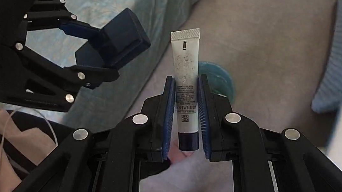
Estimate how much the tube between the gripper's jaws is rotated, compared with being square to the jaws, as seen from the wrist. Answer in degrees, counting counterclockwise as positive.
2
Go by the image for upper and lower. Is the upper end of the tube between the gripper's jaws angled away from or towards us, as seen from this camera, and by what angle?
towards us by 1 deg
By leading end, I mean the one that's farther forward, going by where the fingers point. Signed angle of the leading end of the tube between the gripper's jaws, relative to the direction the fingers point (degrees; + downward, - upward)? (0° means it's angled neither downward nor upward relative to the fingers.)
-60
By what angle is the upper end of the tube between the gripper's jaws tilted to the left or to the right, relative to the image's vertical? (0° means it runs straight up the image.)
to the left by 2 deg
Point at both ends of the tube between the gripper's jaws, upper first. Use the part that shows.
x=184, y=29 and x=188, y=151
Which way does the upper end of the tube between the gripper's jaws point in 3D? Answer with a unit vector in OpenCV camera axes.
x=-0.02, y=-1.00, z=-0.04
